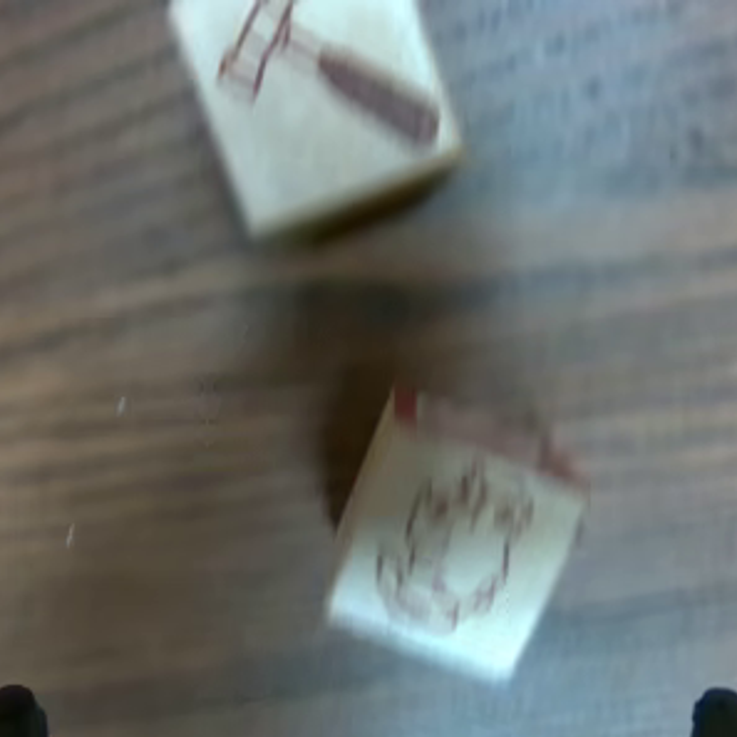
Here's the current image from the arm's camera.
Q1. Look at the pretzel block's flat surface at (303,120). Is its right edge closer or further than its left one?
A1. Closer

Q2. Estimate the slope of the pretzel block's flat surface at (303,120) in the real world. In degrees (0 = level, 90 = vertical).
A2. 3 deg

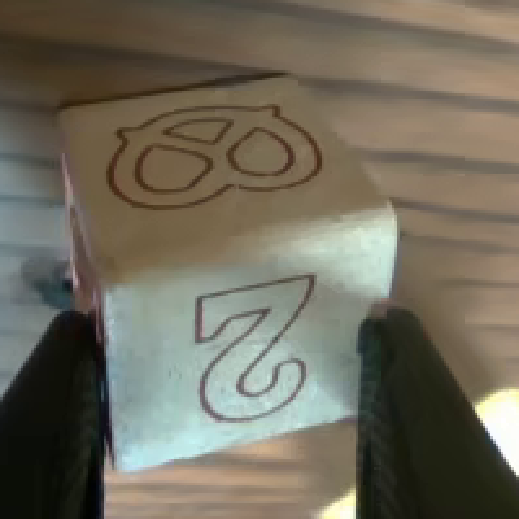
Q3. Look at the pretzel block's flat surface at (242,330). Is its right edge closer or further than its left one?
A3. Further

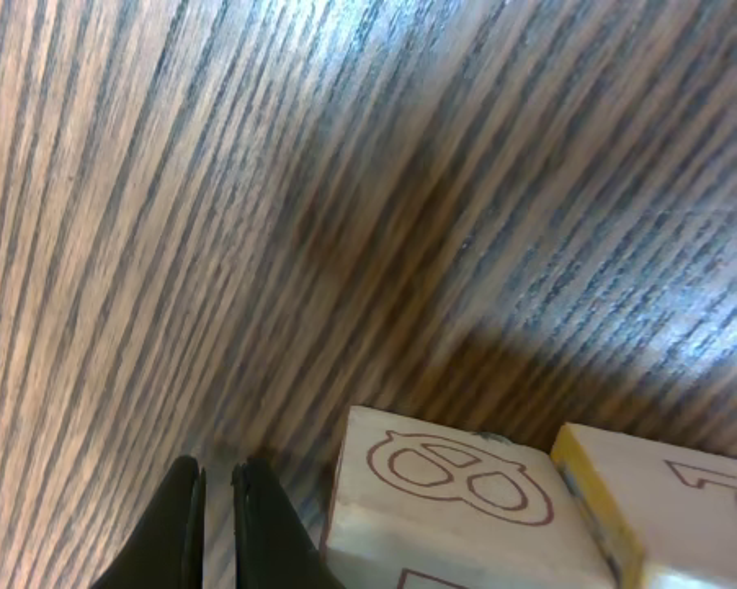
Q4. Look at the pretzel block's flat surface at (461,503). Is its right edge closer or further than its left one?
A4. Further

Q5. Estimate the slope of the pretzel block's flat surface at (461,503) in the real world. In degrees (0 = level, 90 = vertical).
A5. 88 deg

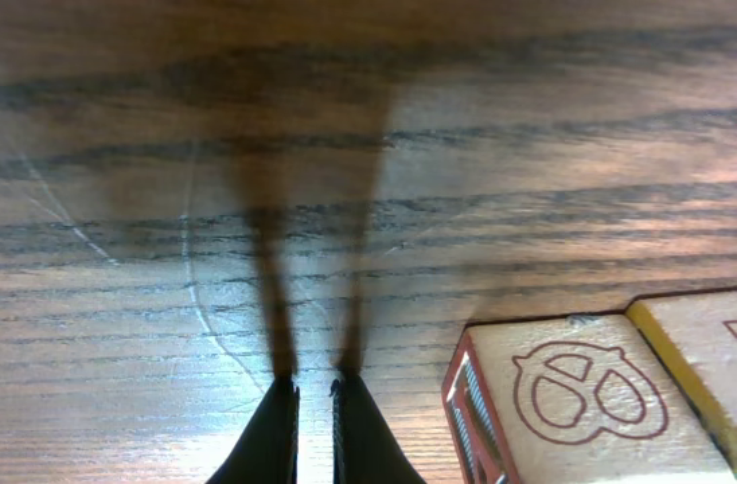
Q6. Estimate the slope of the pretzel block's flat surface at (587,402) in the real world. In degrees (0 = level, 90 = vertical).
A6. 88 deg

